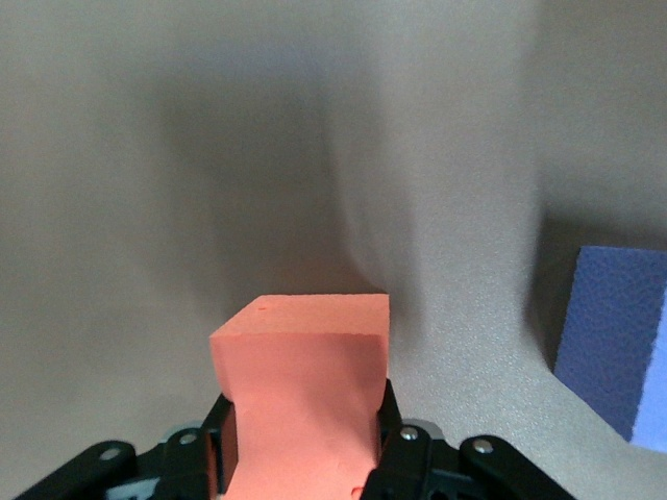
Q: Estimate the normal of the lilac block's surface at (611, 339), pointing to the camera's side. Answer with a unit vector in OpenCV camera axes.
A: x=-0.98, y=-0.17, z=0.13
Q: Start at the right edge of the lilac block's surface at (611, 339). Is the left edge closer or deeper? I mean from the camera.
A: Deeper.
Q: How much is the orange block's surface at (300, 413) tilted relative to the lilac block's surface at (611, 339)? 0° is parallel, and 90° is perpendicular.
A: 88 degrees.
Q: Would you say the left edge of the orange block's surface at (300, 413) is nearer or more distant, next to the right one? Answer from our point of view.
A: More distant.
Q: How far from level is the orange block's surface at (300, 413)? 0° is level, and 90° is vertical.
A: 4 degrees.
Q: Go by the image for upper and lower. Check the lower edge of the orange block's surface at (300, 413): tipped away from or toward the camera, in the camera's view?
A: Away.
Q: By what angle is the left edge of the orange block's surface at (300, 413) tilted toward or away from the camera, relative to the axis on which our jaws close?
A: Away by 7 degrees.
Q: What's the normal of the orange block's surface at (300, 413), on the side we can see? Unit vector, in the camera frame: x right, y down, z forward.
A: x=-0.11, y=0.09, z=-0.99
